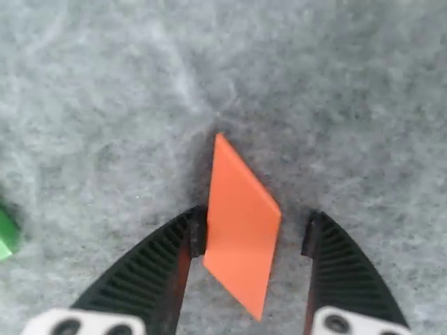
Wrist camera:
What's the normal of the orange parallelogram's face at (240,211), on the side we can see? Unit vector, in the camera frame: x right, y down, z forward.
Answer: x=-0.17, y=0.31, z=-0.93
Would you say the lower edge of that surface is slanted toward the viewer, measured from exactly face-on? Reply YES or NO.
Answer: NO
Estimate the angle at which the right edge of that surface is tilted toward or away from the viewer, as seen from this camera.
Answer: Toward by 8 degrees.
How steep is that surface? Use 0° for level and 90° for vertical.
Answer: 9 degrees.
